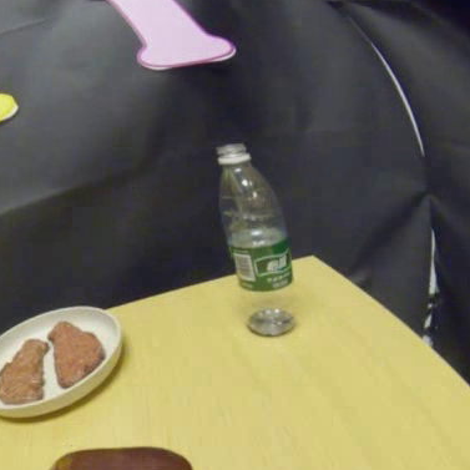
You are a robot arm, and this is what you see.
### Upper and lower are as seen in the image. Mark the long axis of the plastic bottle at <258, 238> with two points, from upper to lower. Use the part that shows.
<229, 145> and <276, 335>

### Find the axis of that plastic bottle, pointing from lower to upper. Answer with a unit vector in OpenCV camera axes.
[-0.19, -0.97, -0.14]

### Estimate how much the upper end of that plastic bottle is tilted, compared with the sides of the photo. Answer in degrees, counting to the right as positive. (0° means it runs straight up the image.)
-14

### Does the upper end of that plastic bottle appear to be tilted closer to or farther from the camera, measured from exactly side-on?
Closer.

